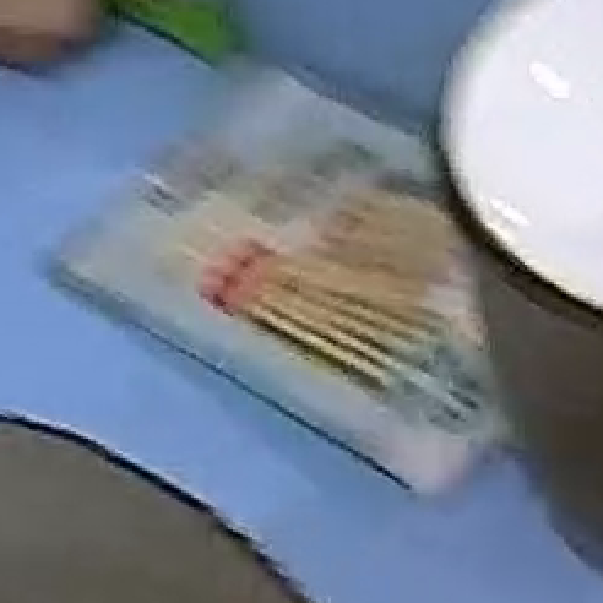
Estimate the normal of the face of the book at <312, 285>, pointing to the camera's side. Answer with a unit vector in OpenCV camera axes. (-0.19, -0.74, -0.64)
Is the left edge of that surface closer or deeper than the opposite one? deeper
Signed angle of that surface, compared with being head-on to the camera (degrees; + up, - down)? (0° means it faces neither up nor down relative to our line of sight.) 50
